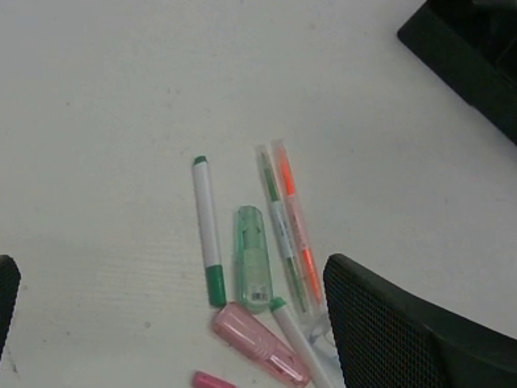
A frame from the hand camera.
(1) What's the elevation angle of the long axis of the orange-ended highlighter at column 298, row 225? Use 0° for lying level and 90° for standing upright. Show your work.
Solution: Ends: upper column 276, row 140; lower column 320, row 312
Axis, lower to upper (right, down, forward): (-0.22, -0.93, 0.29)
Up: (0.34, -0.34, -0.88)
Result: 0°
